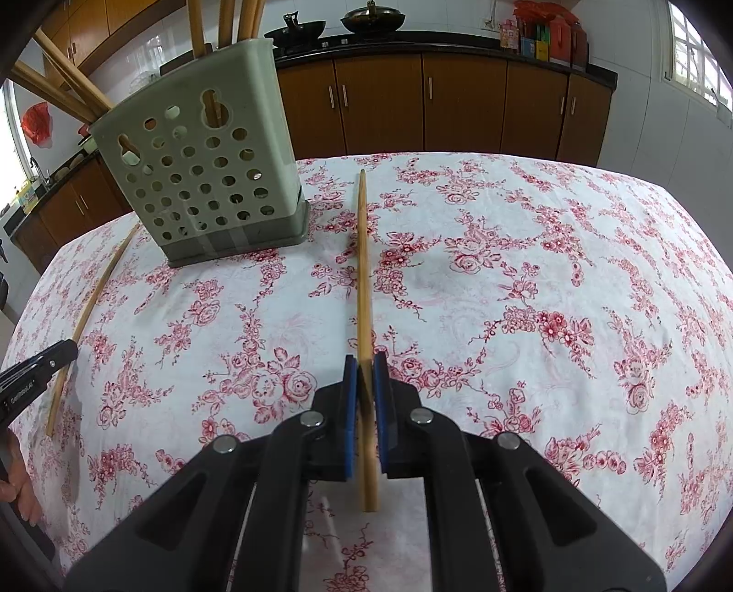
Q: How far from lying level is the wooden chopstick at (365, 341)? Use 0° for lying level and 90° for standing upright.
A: 1 degree
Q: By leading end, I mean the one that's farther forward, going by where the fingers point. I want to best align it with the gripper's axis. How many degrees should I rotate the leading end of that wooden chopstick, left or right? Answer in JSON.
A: {"turn": "right", "degrees": 2}
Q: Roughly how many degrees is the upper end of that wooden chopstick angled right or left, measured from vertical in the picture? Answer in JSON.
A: {"direction": "left", "degrees": 1}
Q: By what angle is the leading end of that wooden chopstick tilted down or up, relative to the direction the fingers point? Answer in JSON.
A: {"direction": "up", "degrees": 36}
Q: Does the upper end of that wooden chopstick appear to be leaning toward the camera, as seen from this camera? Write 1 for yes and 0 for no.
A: 0
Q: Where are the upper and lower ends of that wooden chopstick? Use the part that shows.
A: (361, 169) and (369, 511)
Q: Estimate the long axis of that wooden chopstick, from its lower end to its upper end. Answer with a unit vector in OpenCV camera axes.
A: x=-0.02, y=-0.78, z=0.63
